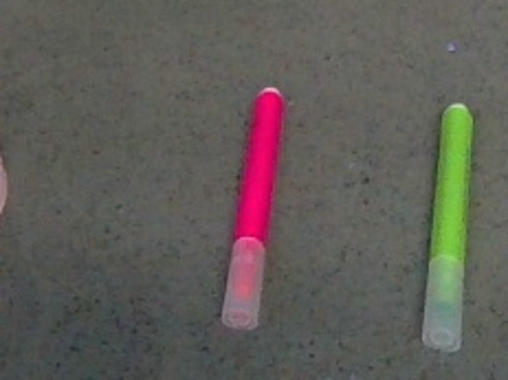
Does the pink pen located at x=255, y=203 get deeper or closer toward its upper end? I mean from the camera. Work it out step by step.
Ends: upper x=270, y=88; lower x=238, y=329
Axis, lower to upper (right, down, forward): x=0.12, y=-0.81, z=0.57
Result: deeper
